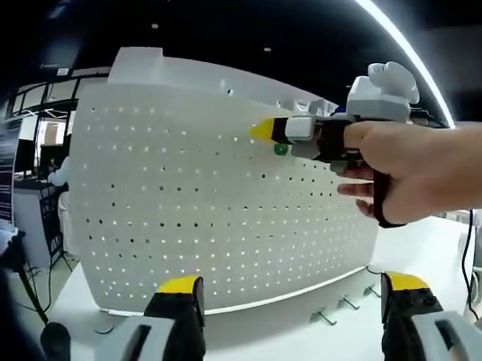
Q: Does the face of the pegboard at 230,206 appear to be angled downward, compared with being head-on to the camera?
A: yes
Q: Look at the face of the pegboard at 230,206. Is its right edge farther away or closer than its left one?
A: farther away
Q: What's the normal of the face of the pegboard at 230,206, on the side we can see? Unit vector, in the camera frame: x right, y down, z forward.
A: [0.32, 0.11, -0.94]
